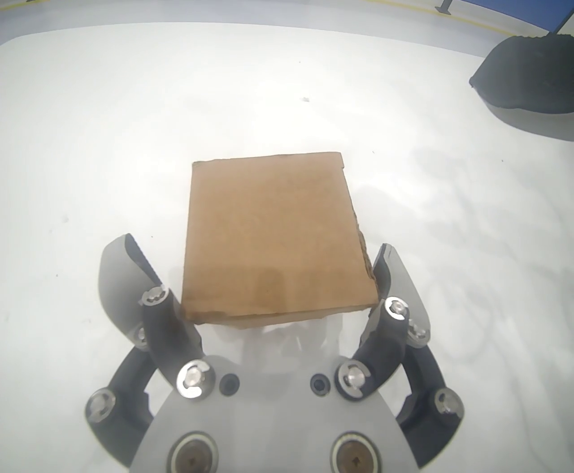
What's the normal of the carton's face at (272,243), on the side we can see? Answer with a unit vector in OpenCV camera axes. x=0.06, y=-0.38, z=-0.92
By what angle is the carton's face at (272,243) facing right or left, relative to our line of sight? 0 degrees
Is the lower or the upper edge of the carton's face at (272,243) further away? upper
